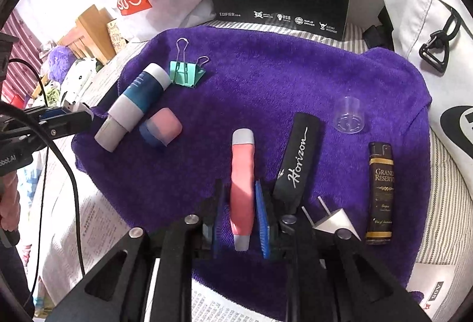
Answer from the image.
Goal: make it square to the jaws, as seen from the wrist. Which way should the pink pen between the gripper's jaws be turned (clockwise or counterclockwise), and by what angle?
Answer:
turn it counterclockwise by 2°
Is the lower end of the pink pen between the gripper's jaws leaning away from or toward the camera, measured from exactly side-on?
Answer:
toward the camera
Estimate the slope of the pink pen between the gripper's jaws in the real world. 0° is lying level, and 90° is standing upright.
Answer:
4°
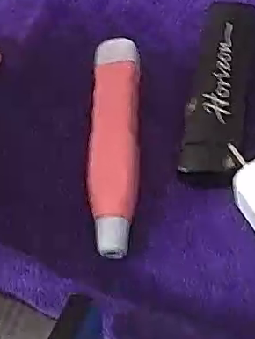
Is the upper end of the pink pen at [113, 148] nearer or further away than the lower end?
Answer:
further away
